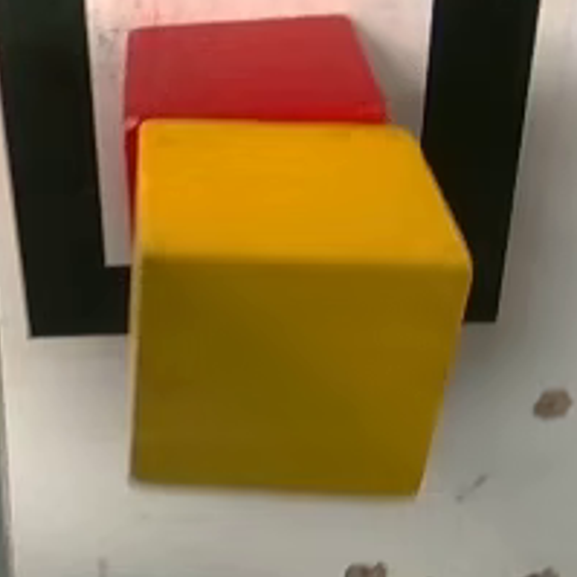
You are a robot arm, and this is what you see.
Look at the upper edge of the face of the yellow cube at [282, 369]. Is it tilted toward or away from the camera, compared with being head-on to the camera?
Toward
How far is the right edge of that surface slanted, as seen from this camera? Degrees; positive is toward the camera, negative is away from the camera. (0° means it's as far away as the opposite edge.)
-6
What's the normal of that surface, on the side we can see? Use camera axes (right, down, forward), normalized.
x=0.10, y=0.52, z=-0.85
